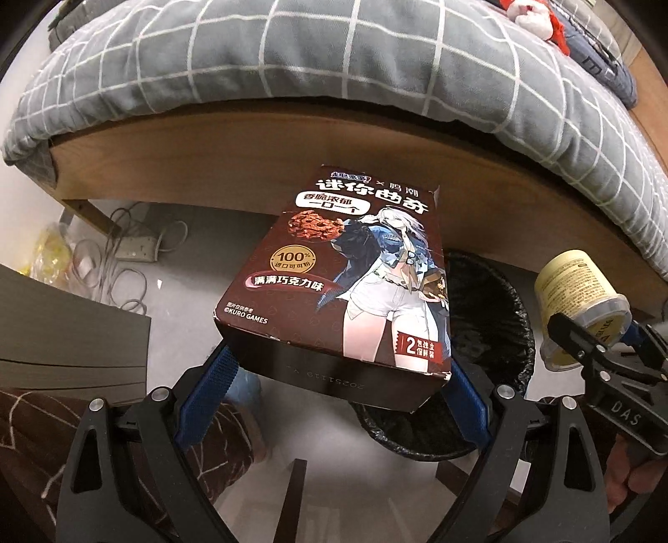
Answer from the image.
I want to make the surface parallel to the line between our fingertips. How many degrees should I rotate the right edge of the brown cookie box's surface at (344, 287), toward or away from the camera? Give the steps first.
Normal (right, down, forward): x=0.08, y=-0.70, z=-0.71
Line between the fingertips: x=1.00, y=0.01, z=0.02
Result: turn it 3 degrees toward the camera

